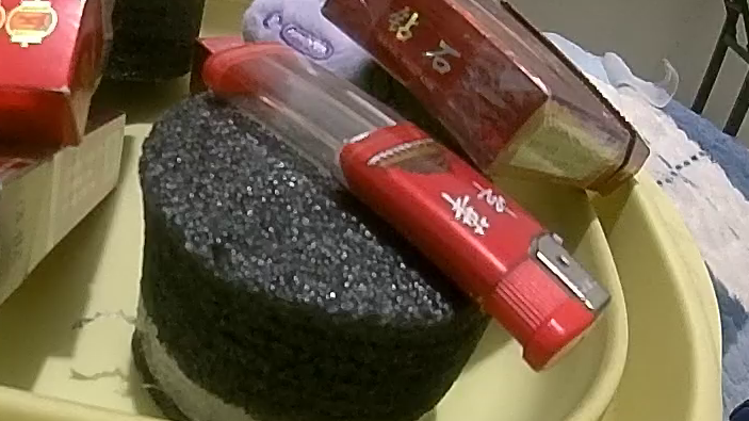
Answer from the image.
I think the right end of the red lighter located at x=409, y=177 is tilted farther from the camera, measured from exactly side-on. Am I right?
No
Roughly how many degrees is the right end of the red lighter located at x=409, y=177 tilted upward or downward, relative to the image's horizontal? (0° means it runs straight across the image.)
38° downward
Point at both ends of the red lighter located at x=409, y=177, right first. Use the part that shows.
x=582, y=336 and x=215, y=44
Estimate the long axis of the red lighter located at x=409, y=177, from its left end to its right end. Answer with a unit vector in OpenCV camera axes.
[0.74, 0.60, -0.29]
